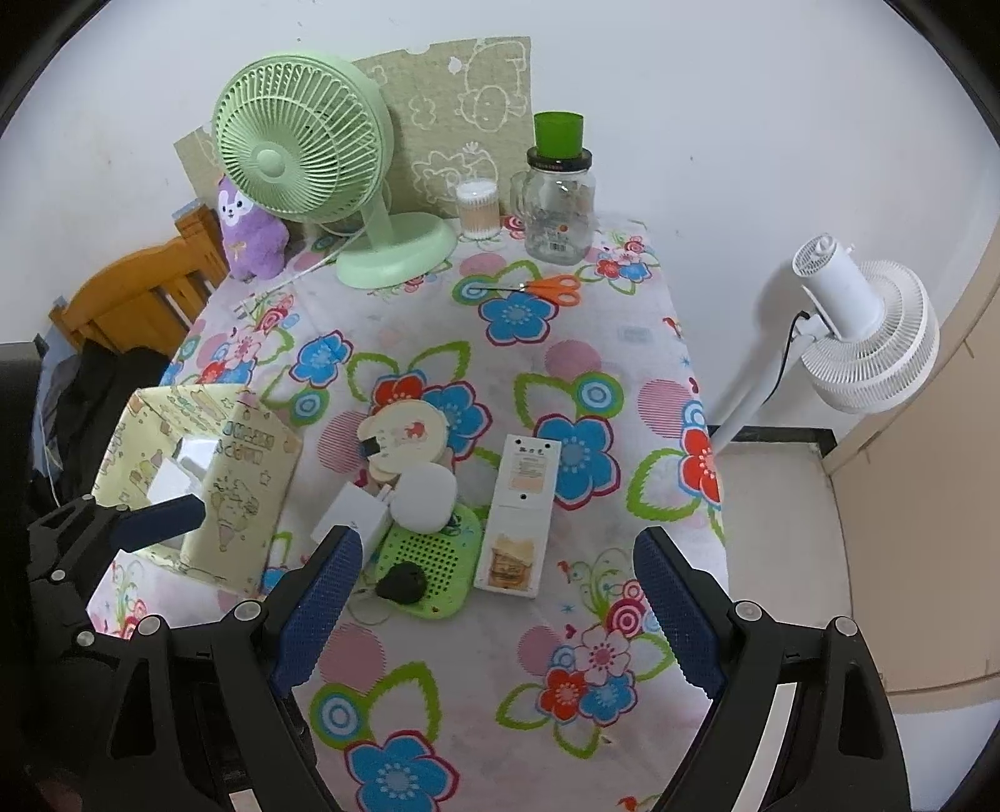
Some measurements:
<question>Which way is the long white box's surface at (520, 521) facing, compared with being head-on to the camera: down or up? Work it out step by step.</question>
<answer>Normal (right, down, forward): [-0.07, -0.56, -0.83]
Result: up</answer>
